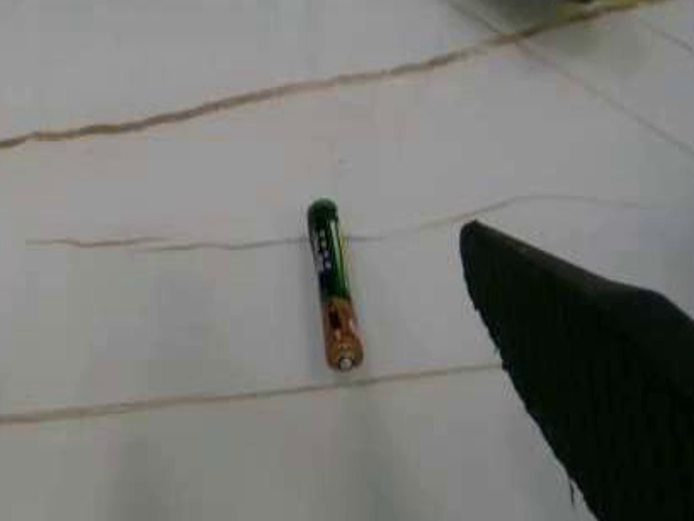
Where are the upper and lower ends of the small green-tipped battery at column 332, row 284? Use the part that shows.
column 319, row 200 and column 346, row 370
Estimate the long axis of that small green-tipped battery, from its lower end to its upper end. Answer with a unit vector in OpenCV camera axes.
[-0.18, -0.77, 0.61]
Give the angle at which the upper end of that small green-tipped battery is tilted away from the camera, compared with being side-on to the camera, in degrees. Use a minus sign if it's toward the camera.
37
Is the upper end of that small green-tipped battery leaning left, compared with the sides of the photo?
yes
